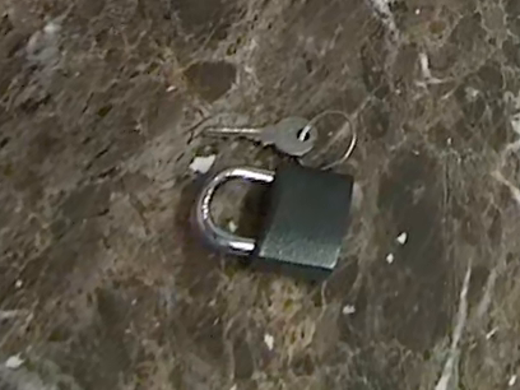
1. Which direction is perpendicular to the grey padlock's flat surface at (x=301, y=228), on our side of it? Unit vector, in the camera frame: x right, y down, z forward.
(0.35, -0.37, -0.86)
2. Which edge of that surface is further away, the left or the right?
right
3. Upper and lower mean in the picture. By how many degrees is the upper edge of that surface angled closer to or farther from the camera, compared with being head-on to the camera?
farther by 22°
